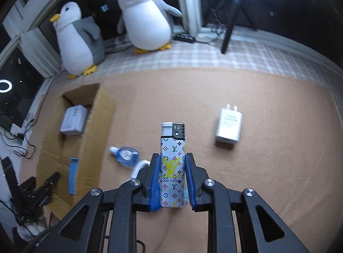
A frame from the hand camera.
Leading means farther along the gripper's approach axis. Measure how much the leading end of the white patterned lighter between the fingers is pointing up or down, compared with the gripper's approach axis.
up by 64 deg
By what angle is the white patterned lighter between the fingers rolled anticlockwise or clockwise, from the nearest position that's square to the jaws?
0 deg
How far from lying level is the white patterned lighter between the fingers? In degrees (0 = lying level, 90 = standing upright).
14 deg
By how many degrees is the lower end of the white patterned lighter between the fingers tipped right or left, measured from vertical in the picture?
0 deg
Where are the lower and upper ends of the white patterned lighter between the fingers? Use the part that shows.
(172, 207) and (173, 122)
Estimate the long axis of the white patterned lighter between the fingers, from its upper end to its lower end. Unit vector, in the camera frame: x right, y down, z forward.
x=0.00, y=0.99, z=-0.17
